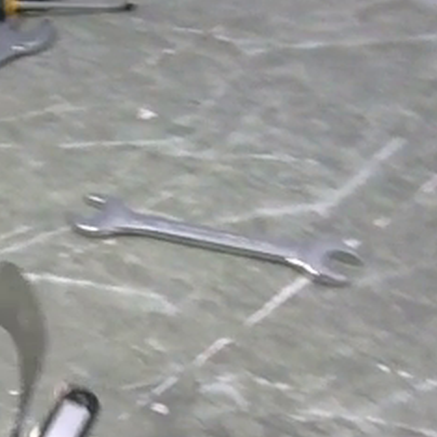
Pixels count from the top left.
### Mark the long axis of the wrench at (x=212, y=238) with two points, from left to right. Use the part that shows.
(x=72, y=209) and (x=359, y=269)

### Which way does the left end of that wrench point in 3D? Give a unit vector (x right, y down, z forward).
[-0.97, -0.22, 0.12]

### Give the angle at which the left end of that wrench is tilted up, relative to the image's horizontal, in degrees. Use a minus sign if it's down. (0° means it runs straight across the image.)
12

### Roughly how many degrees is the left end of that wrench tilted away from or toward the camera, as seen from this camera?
7° away from the camera

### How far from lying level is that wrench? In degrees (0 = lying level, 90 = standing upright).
1°

